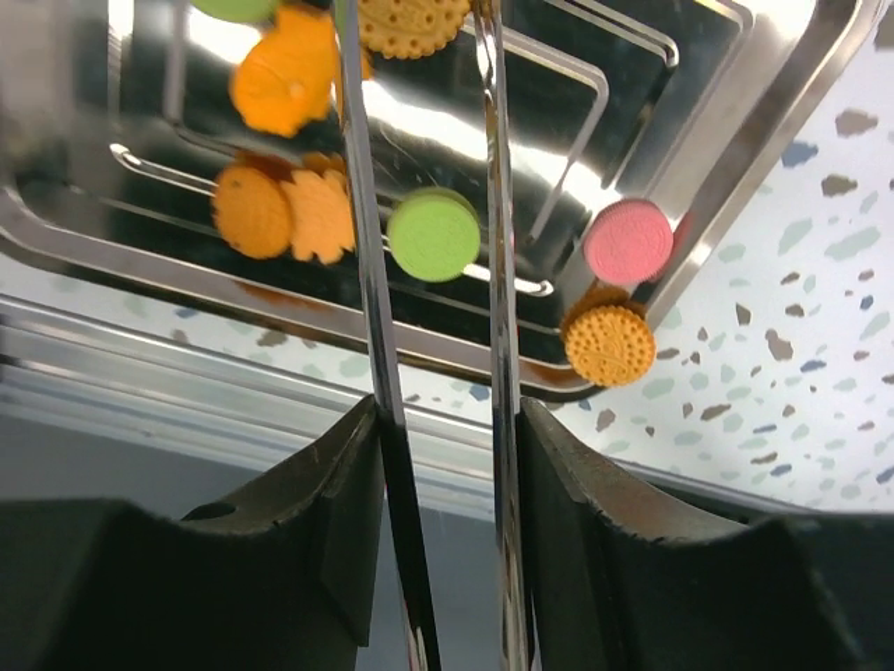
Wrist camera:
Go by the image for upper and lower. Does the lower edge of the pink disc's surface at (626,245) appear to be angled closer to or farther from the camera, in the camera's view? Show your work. Normal (right, down, forward): [0.02, 0.58, -0.81]
Result: farther
